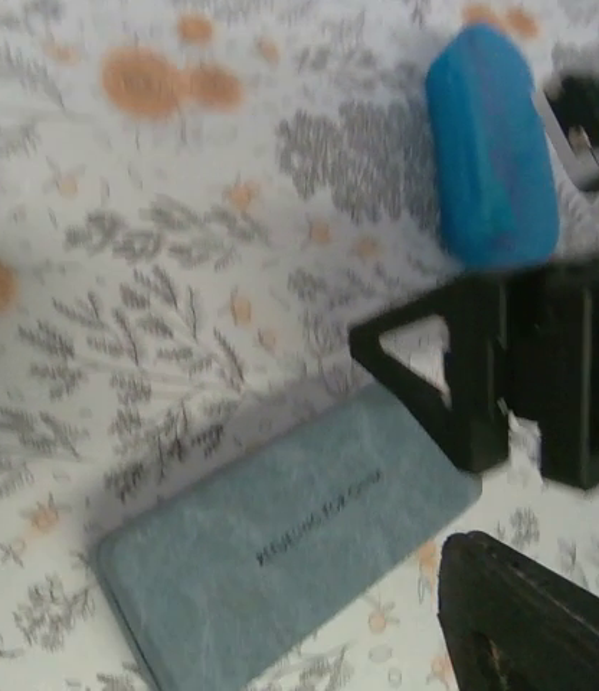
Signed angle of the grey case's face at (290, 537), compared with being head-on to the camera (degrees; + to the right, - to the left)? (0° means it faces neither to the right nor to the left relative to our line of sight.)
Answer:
29
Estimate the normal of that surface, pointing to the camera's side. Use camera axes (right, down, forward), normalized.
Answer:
x=0.49, y=-0.30, z=-0.82
